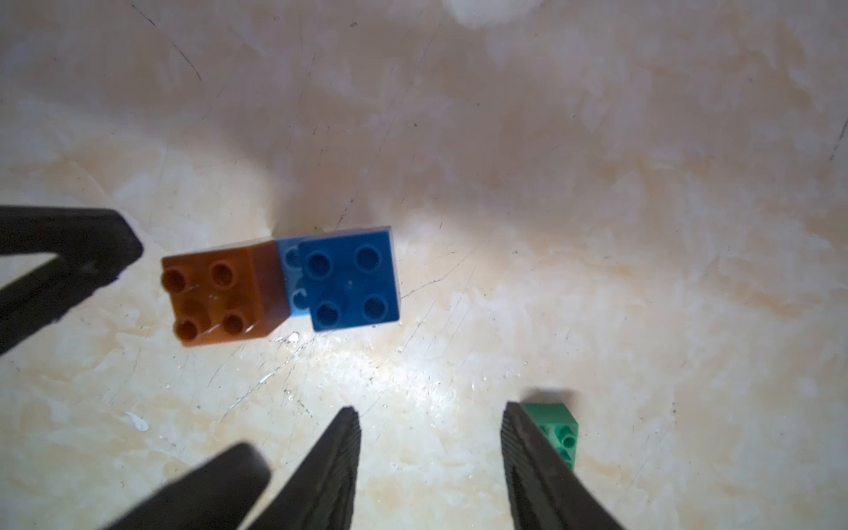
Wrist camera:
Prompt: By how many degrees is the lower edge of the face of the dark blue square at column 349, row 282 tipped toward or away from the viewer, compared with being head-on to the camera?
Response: 15° away

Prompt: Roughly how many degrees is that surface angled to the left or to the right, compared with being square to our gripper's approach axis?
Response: 4° right

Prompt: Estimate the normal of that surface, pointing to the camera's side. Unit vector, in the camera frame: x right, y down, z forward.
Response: (0.05, 0.21, -0.98)

